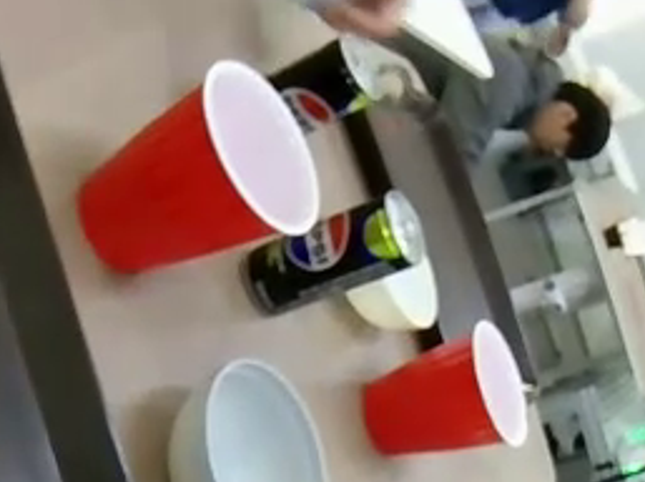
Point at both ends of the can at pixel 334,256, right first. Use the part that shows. 419,223 and 248,291
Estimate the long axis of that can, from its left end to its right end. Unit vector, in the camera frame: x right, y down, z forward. x=0.84, y=-0.35, z=-0.43
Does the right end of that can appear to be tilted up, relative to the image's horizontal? Yep
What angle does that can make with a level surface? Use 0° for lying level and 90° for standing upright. 89 degrees
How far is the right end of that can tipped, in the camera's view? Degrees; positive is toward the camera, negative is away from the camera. 25
